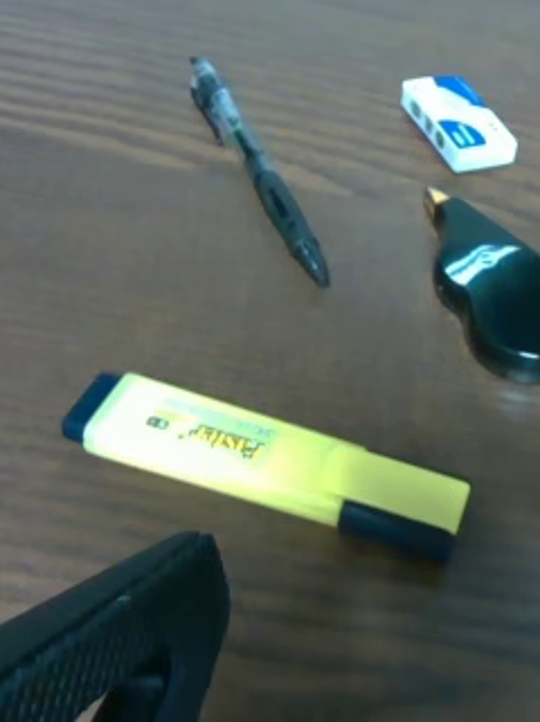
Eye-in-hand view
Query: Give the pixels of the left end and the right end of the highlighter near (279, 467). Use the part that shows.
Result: (73, 400) and (460, 525)
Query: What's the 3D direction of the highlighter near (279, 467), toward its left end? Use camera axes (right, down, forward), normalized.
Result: (-0.89, -0.31, 0.34)
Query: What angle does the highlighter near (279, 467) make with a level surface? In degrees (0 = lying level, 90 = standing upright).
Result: 1 degree.
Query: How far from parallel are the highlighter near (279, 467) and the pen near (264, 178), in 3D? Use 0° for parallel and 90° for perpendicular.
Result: 41 degrees.
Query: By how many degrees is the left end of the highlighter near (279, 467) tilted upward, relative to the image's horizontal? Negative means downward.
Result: 18
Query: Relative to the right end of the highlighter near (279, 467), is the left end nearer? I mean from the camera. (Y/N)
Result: N
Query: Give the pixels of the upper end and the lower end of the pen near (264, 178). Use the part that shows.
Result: (190, 59) and (330, 285)
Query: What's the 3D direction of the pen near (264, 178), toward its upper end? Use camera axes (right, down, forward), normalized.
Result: (-0.37, -0.73, 0.57)
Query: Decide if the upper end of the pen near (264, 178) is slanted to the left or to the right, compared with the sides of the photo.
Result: Left.
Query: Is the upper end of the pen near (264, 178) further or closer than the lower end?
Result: Further.
